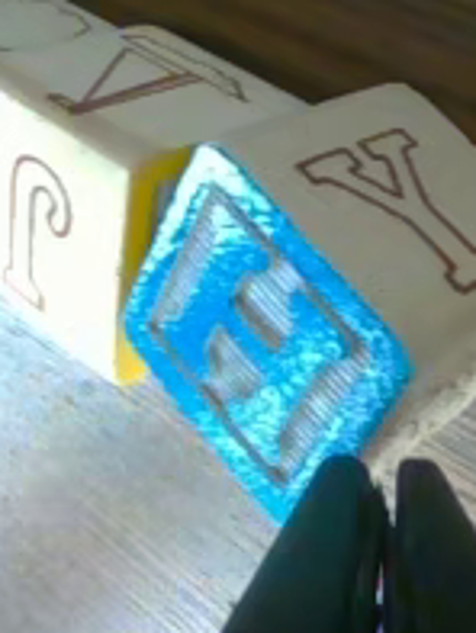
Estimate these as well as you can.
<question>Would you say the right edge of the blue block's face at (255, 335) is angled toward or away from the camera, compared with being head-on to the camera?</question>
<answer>Toward the camera.</answer>
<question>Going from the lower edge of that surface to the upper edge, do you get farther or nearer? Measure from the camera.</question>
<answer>Nearer.</answer>
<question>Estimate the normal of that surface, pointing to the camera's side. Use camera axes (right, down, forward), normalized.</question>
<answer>x=-0.71, y=0.28, z=-0.65</answer>
